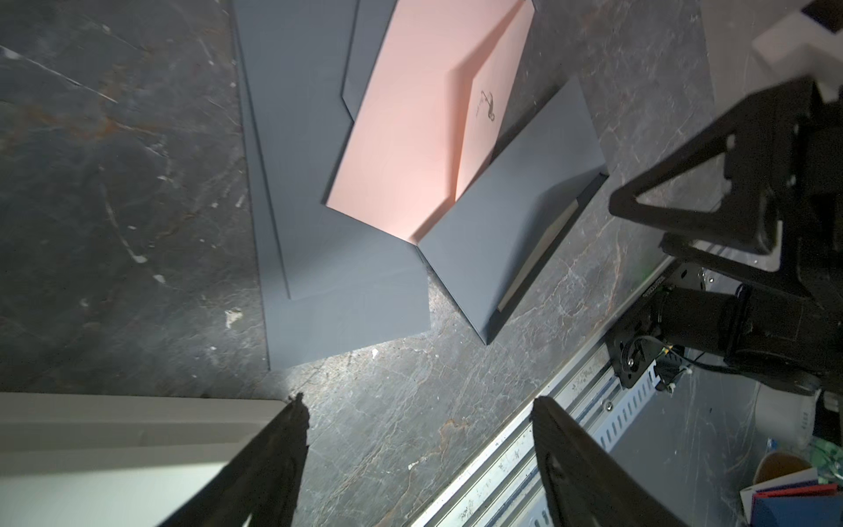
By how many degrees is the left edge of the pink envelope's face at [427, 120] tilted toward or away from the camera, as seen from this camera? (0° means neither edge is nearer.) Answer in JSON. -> {"direction": "toward", "degrees": 29}
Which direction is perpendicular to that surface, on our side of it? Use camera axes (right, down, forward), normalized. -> [0.45, 0.06, -0.89]
